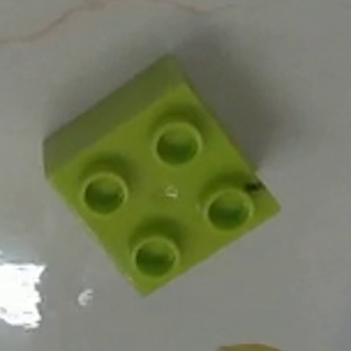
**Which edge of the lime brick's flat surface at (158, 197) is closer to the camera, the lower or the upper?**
The upper edge

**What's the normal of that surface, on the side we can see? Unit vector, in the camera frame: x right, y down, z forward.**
[0.13, 0.36, -0.92]

